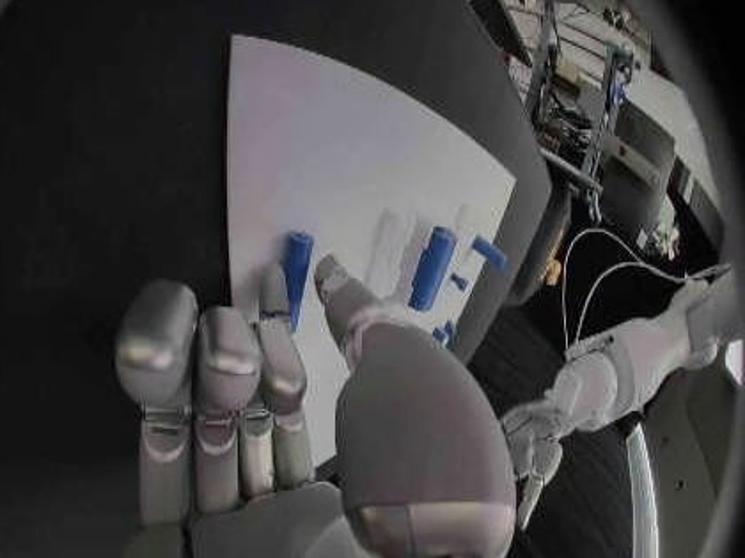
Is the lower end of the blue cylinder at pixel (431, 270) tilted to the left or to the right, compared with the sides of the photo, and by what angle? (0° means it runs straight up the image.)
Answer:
22° left
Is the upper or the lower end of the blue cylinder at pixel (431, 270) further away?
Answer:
Lower
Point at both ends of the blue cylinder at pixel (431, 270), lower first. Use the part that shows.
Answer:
(415, 309) and (447, 228)
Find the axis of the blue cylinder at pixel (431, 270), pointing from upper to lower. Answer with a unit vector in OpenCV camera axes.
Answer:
[-0.33, 0.85, 0.41]
